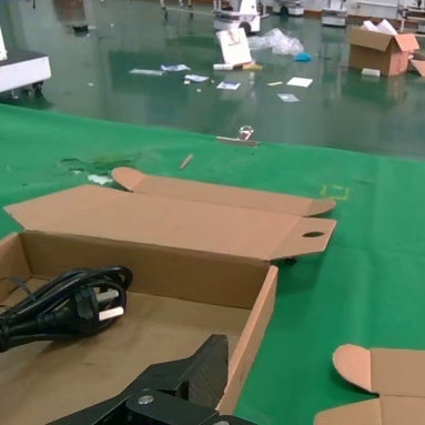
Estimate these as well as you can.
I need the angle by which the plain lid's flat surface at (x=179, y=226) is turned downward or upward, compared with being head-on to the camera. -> 73 degrees up
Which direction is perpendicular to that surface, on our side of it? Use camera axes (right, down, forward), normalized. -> (0.05, -0.96, -0.26)
